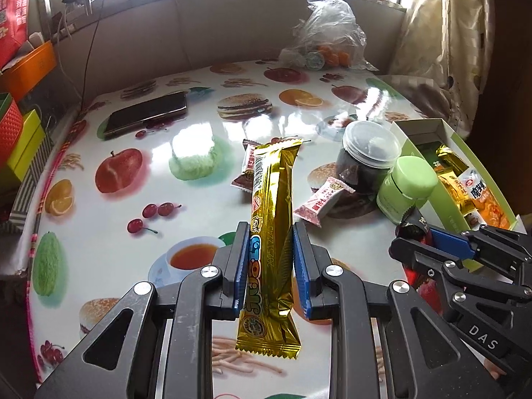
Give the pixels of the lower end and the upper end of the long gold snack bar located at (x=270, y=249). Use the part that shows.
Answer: (x=267, y=357) and (x=274, y=138)
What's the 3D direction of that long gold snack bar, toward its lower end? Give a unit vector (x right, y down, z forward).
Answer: (-0.04, 0.94, -0.34)
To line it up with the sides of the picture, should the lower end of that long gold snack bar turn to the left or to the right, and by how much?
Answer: turn it to the right by 2°
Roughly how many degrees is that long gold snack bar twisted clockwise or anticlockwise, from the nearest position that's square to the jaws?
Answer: clockwise by 3°
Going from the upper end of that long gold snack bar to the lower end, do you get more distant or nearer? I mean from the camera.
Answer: nearer
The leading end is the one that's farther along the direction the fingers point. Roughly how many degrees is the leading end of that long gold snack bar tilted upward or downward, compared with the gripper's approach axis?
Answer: upward by 48°
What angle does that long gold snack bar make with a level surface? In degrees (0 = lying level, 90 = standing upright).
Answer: 15°
